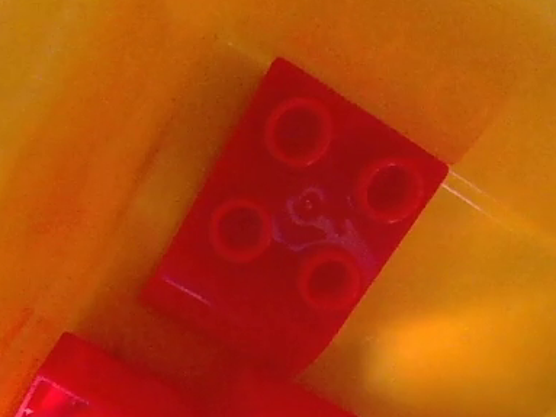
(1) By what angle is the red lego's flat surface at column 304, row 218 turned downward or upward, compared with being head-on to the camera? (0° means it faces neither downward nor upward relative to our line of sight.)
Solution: Down by 6°
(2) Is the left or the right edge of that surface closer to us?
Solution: Left
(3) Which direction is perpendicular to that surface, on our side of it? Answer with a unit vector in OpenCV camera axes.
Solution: [0.10, 0.09, -0.99]
